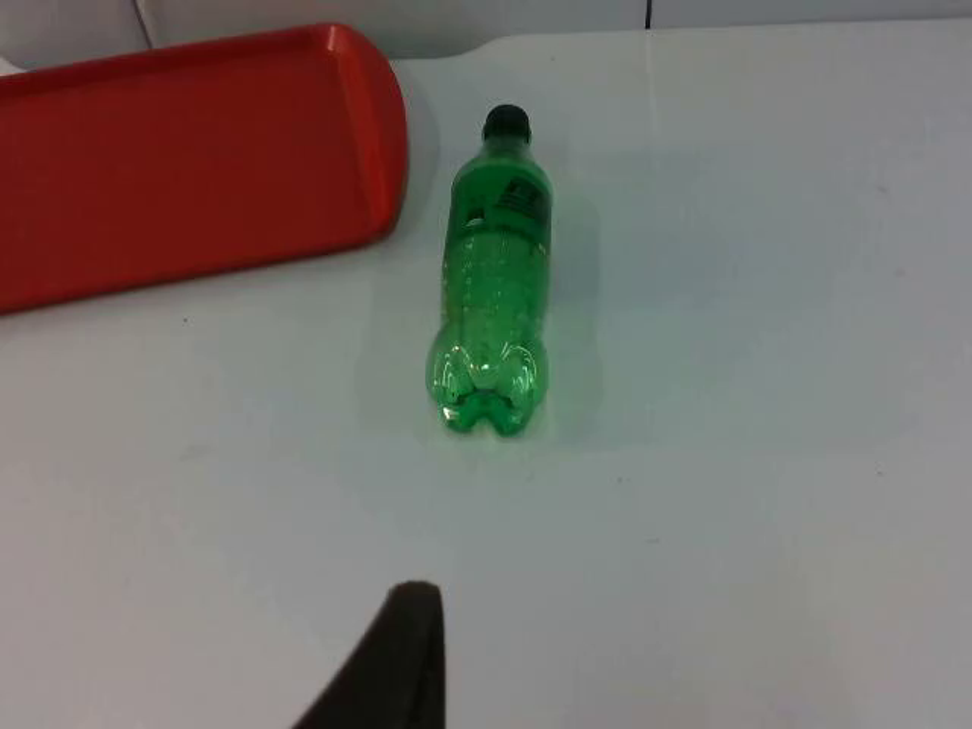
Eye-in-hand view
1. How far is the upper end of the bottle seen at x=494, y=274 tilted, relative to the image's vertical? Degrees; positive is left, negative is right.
-5
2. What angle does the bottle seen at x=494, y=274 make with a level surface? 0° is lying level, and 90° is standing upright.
5 deg.
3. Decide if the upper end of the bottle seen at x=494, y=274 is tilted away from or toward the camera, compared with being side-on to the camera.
Away.
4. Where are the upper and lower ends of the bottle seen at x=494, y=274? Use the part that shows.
x=507, y=105 and x=481, y=433
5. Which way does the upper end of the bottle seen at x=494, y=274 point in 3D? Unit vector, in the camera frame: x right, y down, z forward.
(0.07, -0.81, 0.58)
